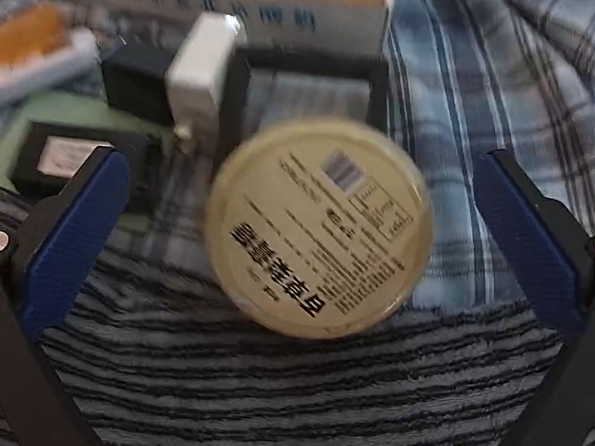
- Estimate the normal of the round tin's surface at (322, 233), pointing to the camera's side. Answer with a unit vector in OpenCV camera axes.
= (-0.05, 0.10, -0.99)
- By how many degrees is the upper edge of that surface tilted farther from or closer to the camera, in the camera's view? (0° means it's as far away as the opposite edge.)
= closer by 7 degrees
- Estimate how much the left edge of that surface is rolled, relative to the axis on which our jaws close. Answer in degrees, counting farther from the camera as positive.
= 3
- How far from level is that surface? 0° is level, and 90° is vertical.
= 32 degrees
